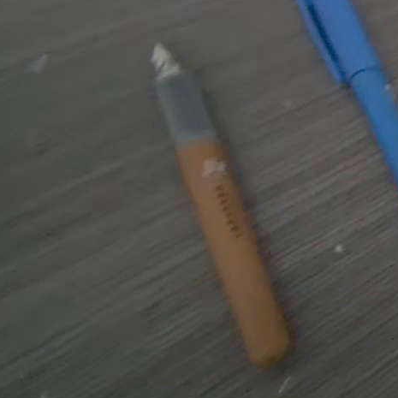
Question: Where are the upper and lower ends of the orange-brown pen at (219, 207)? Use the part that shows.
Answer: (162, 42) and (274, 364)

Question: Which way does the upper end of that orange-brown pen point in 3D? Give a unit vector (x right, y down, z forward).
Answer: (-0.25, -0.83, 0.50)

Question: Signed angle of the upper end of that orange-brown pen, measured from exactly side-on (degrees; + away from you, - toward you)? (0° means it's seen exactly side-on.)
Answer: 30

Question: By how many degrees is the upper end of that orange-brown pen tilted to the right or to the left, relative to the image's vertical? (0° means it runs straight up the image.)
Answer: To the left by 19 deg

